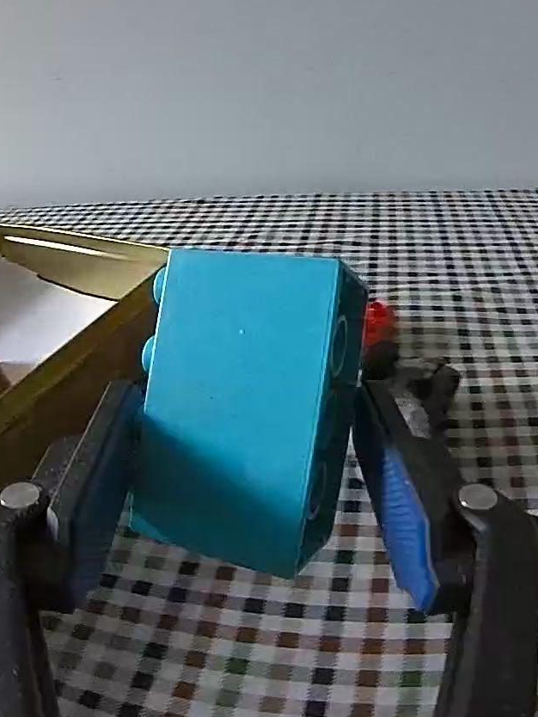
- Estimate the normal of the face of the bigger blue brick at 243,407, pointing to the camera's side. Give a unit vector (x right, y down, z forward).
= (-0.31, -0.01, -0.95)
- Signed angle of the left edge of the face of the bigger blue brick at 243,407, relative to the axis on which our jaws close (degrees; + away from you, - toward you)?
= 21
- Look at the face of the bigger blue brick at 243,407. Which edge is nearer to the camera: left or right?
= the right edge
